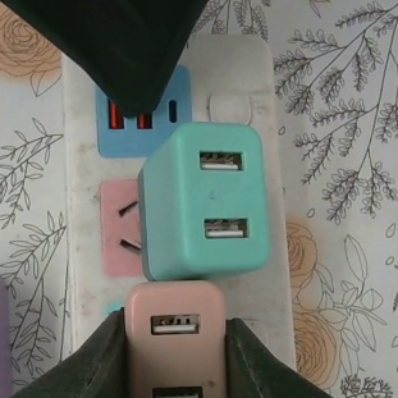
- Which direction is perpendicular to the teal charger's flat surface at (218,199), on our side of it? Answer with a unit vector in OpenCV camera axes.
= (0.17, -0.23, -0.96)
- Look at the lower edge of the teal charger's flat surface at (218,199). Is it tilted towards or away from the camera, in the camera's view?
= towards
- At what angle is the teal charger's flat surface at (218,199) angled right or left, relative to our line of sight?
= right by 12 degrees
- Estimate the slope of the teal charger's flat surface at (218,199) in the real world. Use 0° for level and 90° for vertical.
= 1 degree
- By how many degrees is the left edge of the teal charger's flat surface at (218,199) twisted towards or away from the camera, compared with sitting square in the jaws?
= towards by 9 degrees
